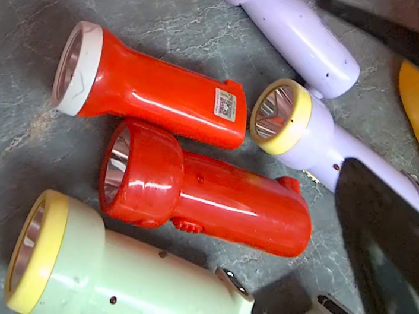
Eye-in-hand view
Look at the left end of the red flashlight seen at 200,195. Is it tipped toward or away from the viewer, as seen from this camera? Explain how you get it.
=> Ends: left 103,162; right 311,232
Axis, right to left (right, down, forward): x=-0.81, y=-0.23, z=-0.54
Result: Toward
